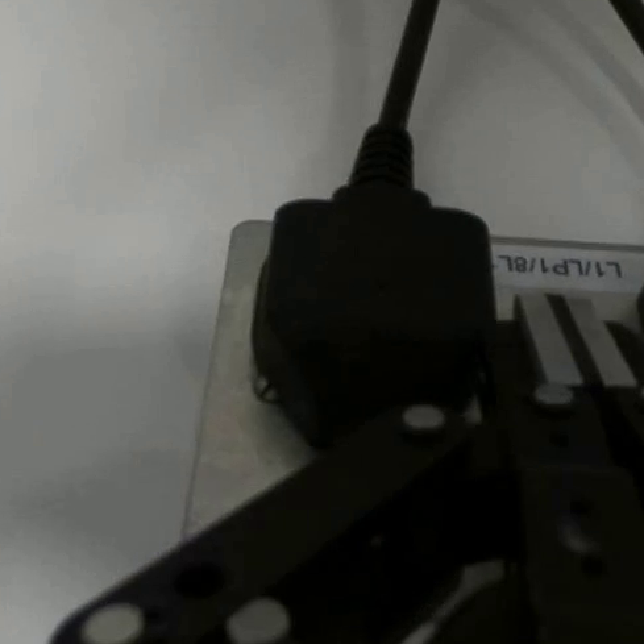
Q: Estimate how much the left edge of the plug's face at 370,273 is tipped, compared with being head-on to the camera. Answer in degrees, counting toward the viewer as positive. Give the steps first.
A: Normal (right, down, forward): [0.05, -0.58, -0.81]
Result: 7
